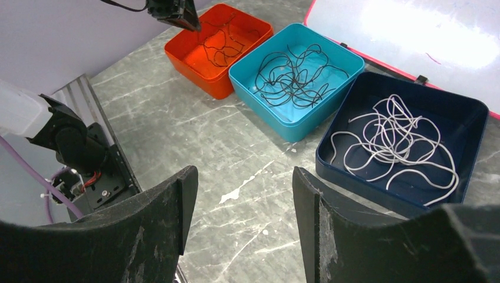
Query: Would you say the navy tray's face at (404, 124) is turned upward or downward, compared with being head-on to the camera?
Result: Up
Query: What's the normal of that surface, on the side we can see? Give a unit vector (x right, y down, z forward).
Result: (-0.24, -0.47, -0.85)
